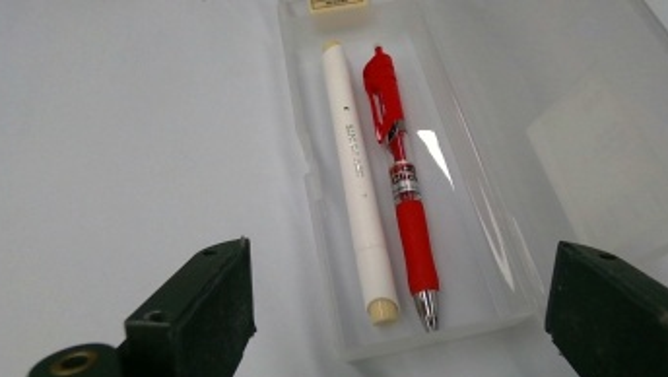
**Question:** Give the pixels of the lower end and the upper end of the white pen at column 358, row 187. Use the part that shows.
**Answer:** column 385, row 323 and column 328, row 42

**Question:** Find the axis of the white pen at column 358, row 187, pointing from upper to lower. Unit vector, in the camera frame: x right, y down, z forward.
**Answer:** [0.14, 0.84, -0.52]

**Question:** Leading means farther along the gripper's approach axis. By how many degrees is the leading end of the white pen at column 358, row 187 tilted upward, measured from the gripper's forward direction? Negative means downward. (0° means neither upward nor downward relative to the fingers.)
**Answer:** 46

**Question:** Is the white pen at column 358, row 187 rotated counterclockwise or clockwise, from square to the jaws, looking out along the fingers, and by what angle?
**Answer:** CCW by 14 degrees

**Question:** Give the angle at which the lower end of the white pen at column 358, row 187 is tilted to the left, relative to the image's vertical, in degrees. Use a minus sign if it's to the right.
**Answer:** -11

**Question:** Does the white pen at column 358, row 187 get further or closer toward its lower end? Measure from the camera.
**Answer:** Closer

